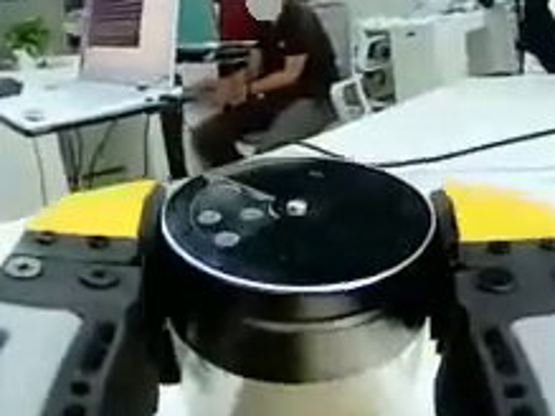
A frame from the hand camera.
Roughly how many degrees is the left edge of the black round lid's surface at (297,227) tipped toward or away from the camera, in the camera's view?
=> 0°
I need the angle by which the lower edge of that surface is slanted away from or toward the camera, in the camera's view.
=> Toward by 54°
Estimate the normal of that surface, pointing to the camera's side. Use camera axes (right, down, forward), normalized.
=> x=-0.01, y=-0.83, z=-0.56
